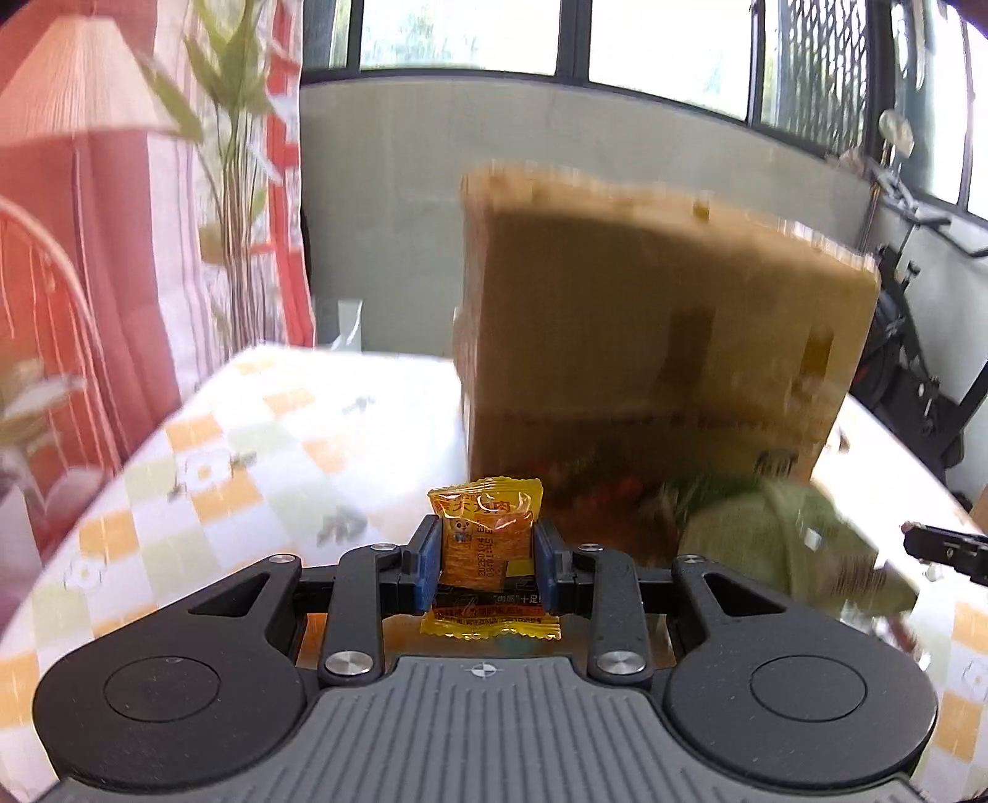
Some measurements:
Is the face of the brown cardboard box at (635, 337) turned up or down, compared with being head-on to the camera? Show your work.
Normal (right, down, forward): [0.05, 0.48, -0.87]
Result: down
